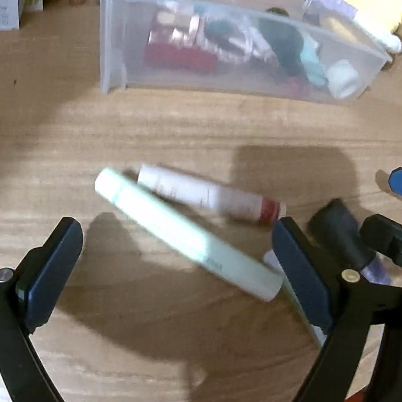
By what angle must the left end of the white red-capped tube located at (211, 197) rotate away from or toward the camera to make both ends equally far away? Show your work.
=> Ends: left (138, 175); right (284, 216)
Axis, right to left (right, down, forward): x=-0.96, y=-0.28, z=-0.08
Result: Turn it away from the camera by 7°
